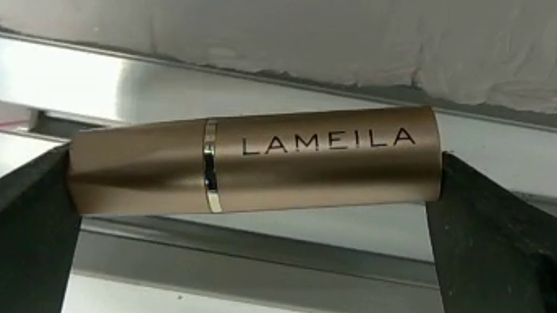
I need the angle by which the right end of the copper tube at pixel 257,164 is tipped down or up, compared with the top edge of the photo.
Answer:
3° up.
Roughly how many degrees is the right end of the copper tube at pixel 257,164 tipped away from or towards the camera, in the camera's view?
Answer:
5° towards the camera.
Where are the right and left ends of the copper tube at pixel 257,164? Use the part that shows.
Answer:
440,156 and 68,172
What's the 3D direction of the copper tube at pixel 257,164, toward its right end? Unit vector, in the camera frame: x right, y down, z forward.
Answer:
(1.00, -0.04, -0.04)
